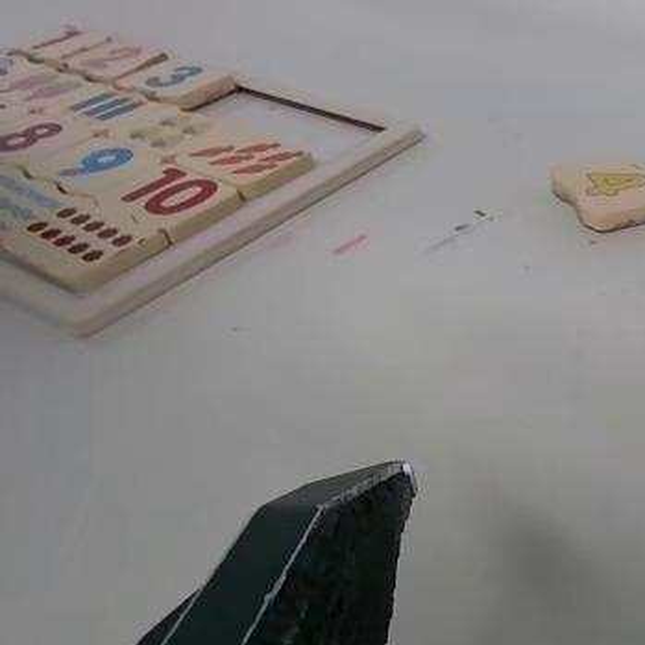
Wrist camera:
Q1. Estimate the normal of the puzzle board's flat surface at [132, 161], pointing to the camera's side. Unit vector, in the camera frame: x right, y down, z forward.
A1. x=-0.24, y=-0.78, z=-0.58

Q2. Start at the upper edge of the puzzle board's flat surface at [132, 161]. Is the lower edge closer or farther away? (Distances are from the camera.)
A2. closer

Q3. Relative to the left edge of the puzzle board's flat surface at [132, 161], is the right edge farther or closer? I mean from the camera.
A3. closer

